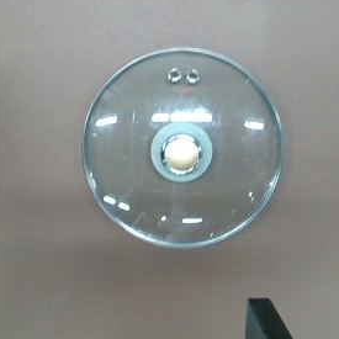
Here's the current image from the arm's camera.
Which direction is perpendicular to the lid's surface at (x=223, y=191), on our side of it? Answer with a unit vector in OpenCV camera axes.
x=0.00, y=0.17, z=-0.98
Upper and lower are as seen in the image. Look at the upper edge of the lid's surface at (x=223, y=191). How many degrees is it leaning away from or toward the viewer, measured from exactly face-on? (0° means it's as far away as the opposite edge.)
13 deg toward
